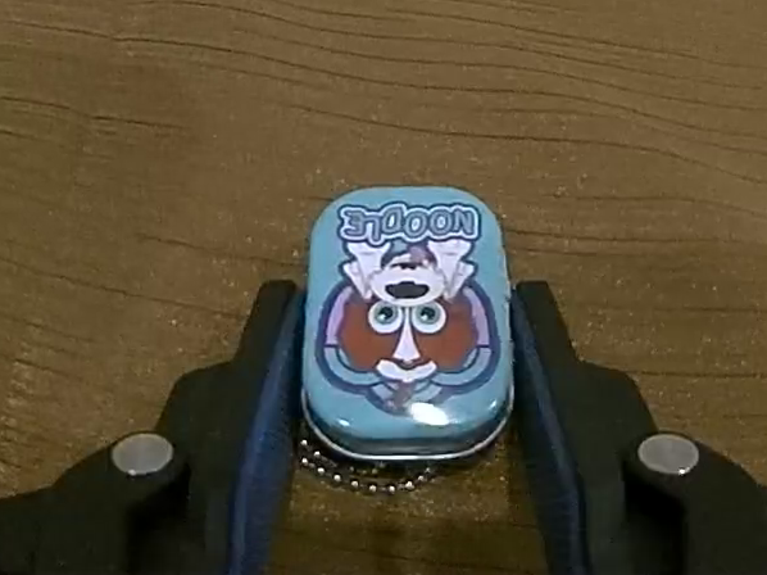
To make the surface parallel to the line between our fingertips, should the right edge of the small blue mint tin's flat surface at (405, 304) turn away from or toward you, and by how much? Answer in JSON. {"turn": "none", "degrees": 0}
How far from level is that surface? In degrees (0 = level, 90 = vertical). 3°
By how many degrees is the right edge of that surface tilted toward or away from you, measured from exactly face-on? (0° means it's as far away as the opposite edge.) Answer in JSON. {"direction": "none", "degrees": 0}
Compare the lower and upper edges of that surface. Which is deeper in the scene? the upper edge
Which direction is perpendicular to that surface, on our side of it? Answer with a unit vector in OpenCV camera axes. x=-0.02, y=-0.46, z=-0.89
